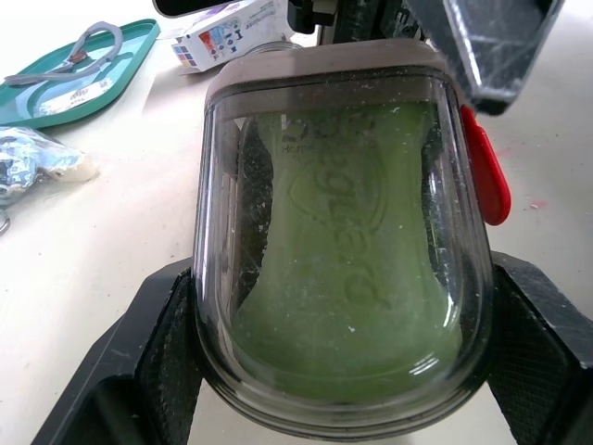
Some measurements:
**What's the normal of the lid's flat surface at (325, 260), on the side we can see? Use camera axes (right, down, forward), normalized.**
(-0.17, -0.22, -0.96)

